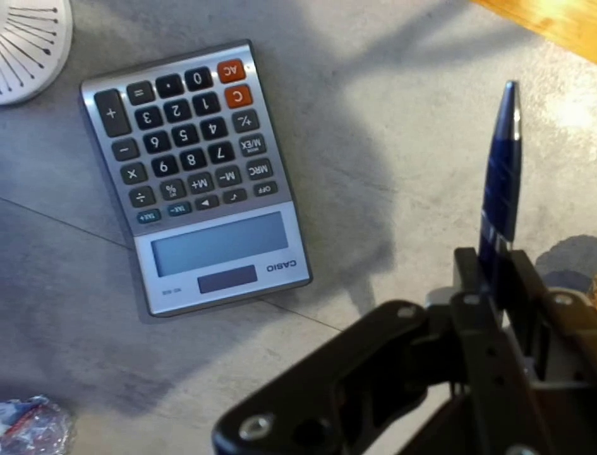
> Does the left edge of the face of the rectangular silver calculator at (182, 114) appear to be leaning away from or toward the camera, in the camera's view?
Away from the camera
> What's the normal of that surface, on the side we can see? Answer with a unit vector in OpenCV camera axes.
[-0.22, 0.14, -0.97]
